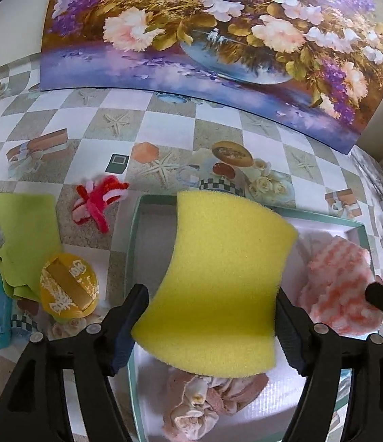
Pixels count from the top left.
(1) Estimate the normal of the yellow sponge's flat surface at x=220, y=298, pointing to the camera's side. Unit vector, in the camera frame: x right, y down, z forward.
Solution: x=0.16, y=-0.39, z=-0.91
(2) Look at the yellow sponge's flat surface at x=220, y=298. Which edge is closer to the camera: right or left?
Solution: the left edge
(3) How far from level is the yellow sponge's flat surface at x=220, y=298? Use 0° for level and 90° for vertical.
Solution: 2°
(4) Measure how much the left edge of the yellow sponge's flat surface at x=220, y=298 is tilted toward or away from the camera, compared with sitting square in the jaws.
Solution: 12° toward the camera
